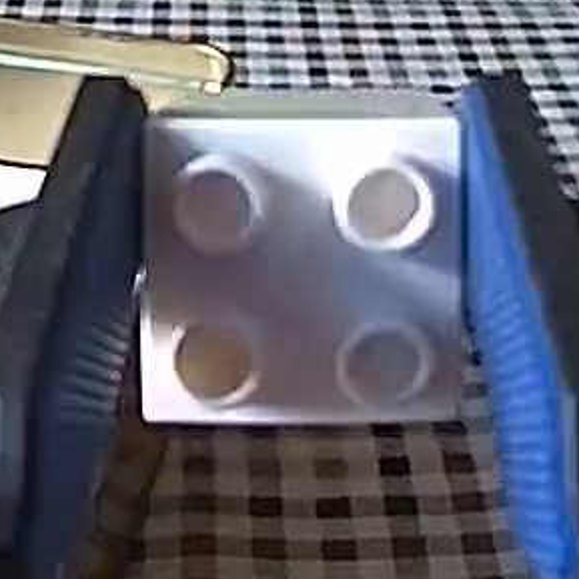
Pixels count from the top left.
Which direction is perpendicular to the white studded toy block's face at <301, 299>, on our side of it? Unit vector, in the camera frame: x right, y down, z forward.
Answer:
x=-0.02, y=0.28, z=-0.96
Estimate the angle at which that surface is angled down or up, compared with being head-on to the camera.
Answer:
17 degrees down
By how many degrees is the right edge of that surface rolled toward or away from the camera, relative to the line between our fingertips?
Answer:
2 degrees toward
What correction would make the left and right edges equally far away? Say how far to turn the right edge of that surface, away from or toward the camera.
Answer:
turn it 1 degree away from the camera
